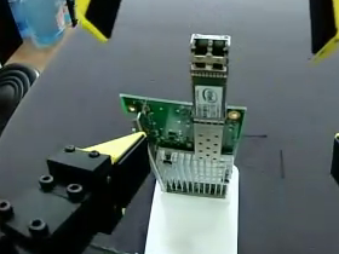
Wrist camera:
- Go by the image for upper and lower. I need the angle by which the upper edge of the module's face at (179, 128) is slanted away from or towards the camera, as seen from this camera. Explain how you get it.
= Normal (right, down, forward): x=-0.22, y=0.77, z=-0.59
Result: 53 degrees towards
